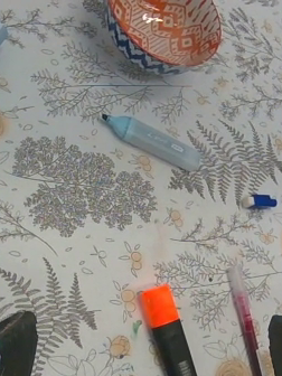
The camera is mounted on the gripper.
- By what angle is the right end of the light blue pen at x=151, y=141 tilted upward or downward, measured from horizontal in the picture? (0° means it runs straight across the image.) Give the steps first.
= Ends: right x=200, y=164; left x=101, y=117
Result: Down by 26 deg.
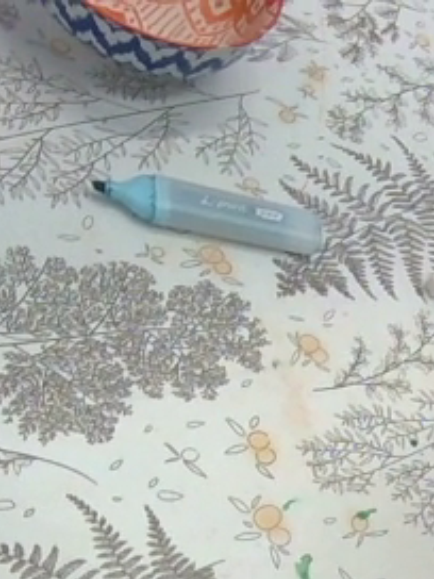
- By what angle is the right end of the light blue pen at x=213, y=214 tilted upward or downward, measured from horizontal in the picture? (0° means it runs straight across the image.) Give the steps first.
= Ends: right x=322, y=240; left x=92, y=185
Result: Down by 13 deg.
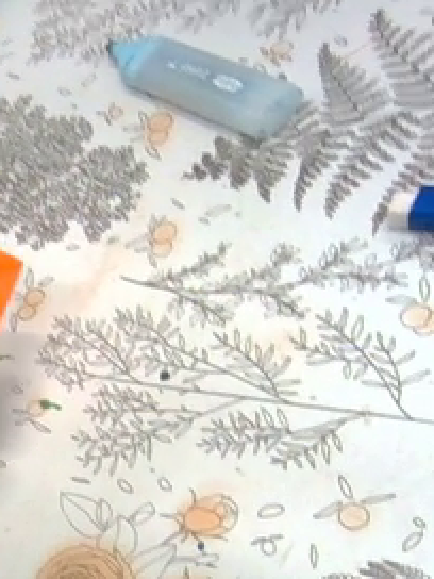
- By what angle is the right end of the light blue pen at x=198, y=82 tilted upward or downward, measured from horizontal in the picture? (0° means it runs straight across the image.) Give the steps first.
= Ends: right x=291, y=120; left x=110, y=46
Result: Down by 22 deg.
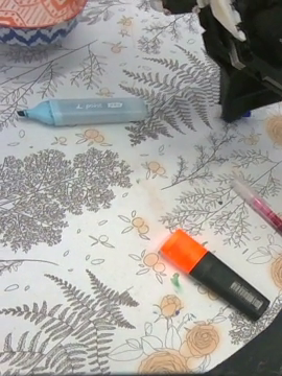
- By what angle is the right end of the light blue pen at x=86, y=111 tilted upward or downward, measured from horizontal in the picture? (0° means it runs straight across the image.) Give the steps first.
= Ends: right x=147, y=109; left x=17, y=113
Result: Up by 2 deg.
